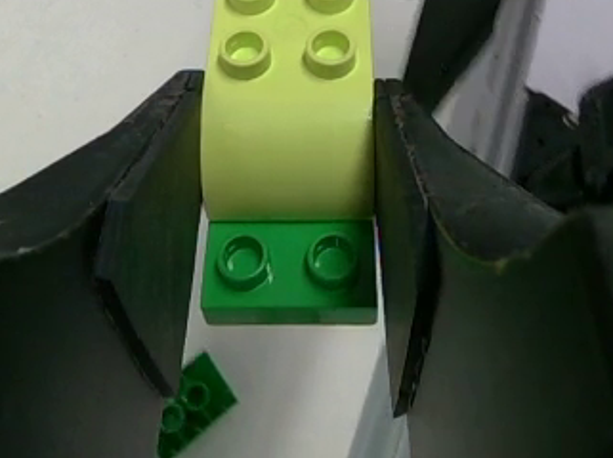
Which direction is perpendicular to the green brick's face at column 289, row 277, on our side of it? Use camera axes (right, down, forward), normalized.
x=-0.05, y=-0.32, z=-0.95
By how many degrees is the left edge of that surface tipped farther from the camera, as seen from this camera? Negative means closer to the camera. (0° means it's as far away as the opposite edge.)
4
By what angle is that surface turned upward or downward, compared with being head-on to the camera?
Up by 15 degrees
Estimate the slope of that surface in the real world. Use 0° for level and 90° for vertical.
27 degrees
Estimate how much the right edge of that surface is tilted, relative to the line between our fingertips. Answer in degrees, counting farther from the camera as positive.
-2
